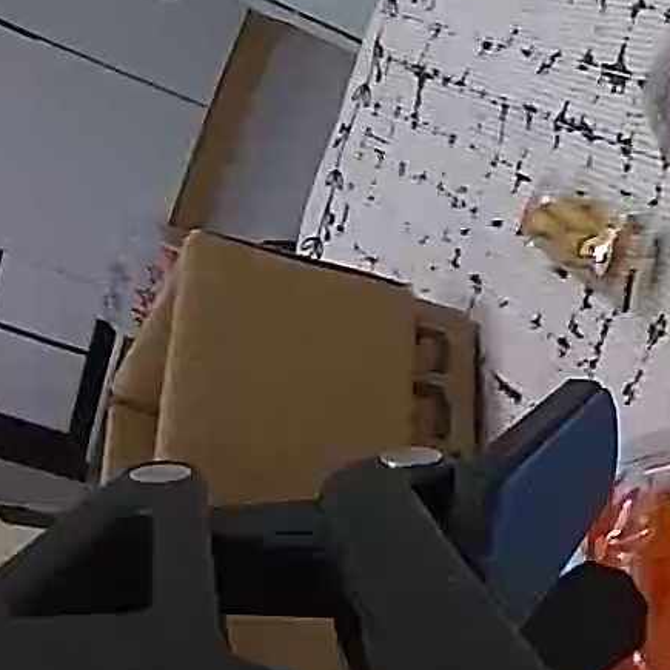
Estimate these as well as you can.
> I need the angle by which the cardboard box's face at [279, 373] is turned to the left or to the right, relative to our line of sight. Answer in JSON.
{"direction": "right", "degrees": 14}
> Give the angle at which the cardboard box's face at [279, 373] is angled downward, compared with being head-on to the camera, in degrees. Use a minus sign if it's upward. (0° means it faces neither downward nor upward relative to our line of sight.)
-22
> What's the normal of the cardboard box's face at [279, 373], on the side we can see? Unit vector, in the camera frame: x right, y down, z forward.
[0.27, -0.39, -0.88]
